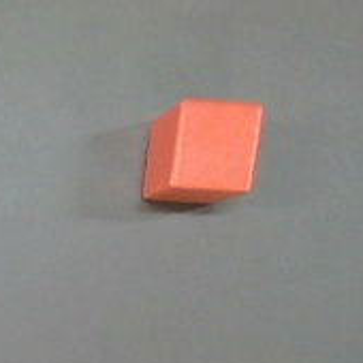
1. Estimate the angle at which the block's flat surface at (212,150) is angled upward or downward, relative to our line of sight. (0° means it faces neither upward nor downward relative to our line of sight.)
7 degrees upward.
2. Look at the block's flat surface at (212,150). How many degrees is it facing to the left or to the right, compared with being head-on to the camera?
24 degrees to the right.
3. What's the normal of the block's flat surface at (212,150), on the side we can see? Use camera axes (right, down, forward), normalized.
(0.38, -0.09, -0.92)
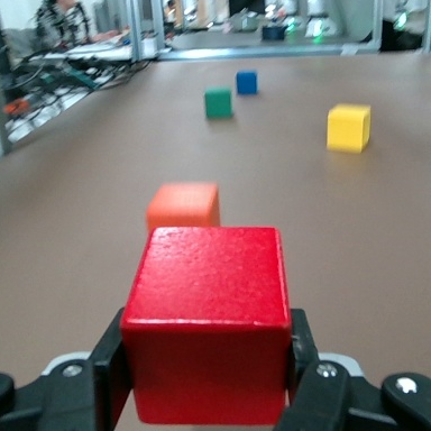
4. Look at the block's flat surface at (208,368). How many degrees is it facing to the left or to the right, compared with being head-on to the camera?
6 degrees to the left.
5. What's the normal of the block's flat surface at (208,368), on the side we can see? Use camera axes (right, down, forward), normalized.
(-0.06, 0.52, -0.85)
